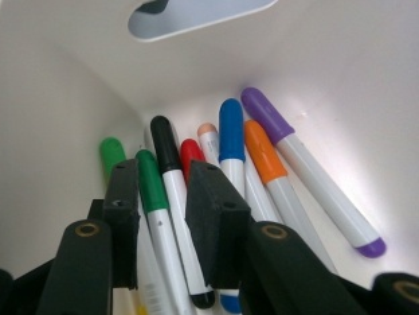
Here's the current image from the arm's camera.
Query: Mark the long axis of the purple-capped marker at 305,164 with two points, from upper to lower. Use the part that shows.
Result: 245,89 and 378,255
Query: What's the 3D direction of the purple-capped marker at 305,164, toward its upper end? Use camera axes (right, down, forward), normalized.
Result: (-0.56, -0.82, 0.13)
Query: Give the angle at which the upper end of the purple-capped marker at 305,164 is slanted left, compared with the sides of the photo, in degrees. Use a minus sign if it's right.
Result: 39
